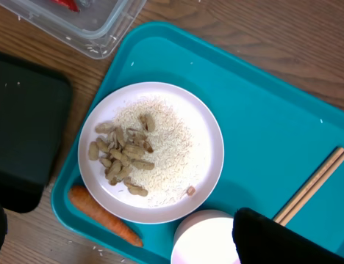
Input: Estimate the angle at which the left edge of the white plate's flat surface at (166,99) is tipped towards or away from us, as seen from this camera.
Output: 9° towards
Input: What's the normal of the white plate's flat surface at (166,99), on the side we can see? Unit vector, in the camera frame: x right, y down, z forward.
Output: x=0.19, y=0.16, z=-0.97
